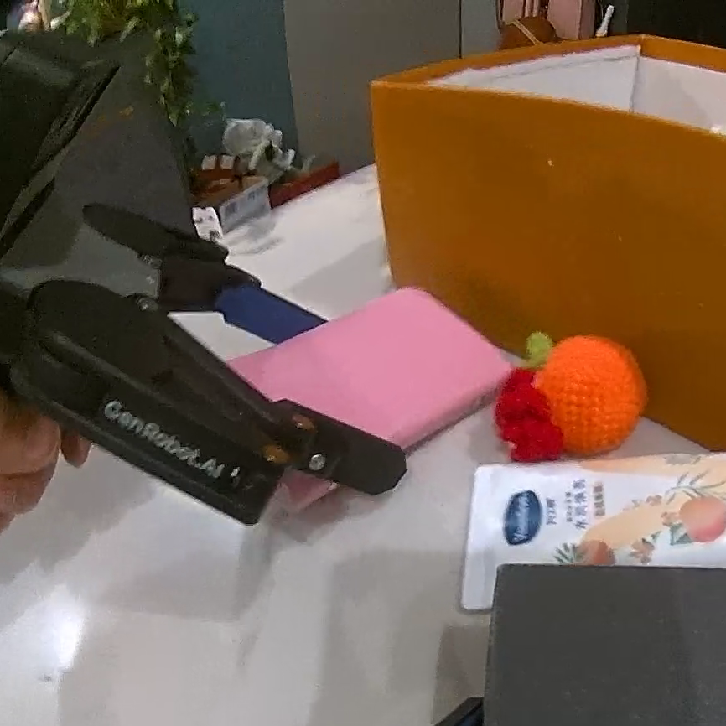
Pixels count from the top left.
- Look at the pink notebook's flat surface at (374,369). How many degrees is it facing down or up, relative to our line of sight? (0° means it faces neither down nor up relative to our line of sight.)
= 46° up.
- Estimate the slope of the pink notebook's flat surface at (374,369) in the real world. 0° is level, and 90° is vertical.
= 18°.
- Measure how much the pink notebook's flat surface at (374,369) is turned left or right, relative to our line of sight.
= 6° right.
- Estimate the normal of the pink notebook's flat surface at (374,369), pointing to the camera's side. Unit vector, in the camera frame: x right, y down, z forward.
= [0.06, -0.72, -0.69]
